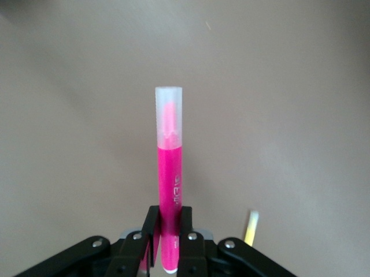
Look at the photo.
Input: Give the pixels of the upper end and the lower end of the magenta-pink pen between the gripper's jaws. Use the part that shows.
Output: (169, 86) and (169, 273)
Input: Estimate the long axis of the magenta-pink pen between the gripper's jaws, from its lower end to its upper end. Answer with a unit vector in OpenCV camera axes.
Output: x=0.02, y=-0.97, z=-0.24
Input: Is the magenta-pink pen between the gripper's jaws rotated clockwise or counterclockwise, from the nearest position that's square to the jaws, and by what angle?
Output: clockwise by 2°
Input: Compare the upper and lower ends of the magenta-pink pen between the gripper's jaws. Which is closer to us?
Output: the upper end
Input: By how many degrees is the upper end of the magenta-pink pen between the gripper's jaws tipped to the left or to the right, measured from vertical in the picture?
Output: 0°
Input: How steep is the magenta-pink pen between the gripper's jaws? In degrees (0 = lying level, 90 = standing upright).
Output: 0°
